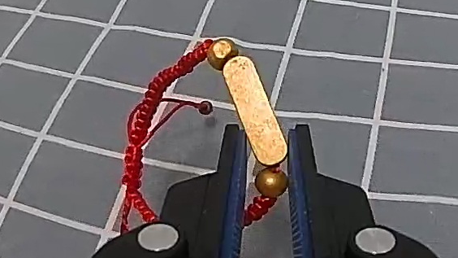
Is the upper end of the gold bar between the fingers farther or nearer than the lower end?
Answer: farther
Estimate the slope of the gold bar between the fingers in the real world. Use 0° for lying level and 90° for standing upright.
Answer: 3 degrees
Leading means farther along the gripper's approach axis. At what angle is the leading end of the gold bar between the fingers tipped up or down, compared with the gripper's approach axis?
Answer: up by 36 degrees
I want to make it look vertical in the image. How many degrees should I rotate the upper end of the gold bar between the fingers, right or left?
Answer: turn it right by 22 degrees
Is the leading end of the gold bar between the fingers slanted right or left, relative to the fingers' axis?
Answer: left
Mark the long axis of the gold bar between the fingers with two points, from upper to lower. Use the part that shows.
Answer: 233,57 and 277,164
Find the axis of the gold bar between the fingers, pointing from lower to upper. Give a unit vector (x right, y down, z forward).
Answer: (-0.30, -0.84, 0.44)
